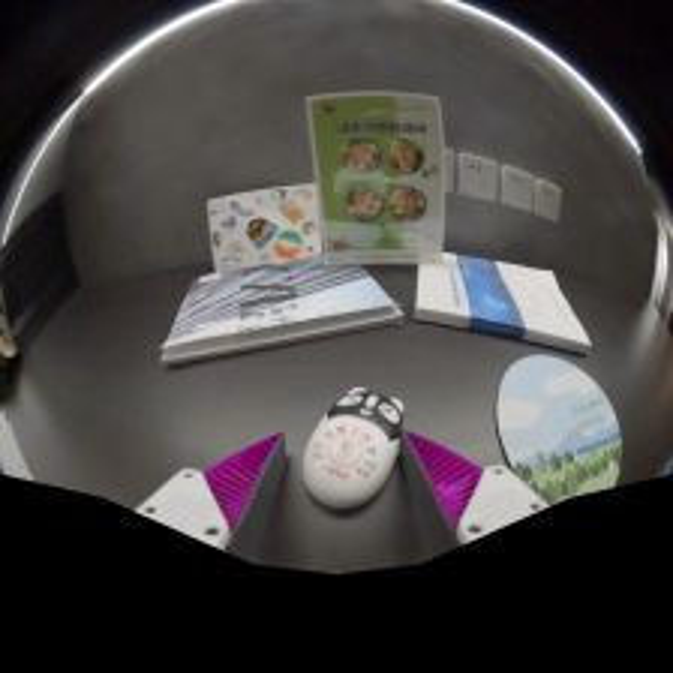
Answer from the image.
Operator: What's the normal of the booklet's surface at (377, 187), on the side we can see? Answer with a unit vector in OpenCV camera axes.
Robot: (-0.07, 0.61, -0.79)
